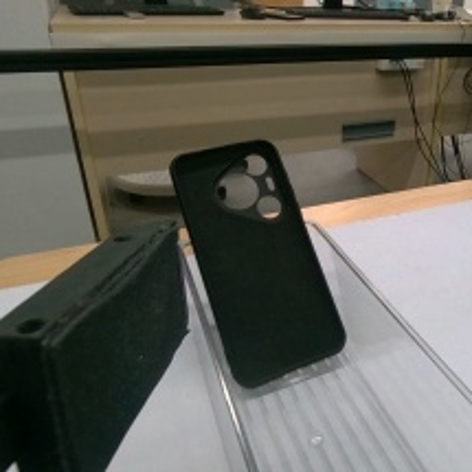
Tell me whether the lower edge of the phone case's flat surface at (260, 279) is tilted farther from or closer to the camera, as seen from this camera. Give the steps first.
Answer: Normal (right, down, forward): [0.07, -0.32, -0.94]
Result: Closer
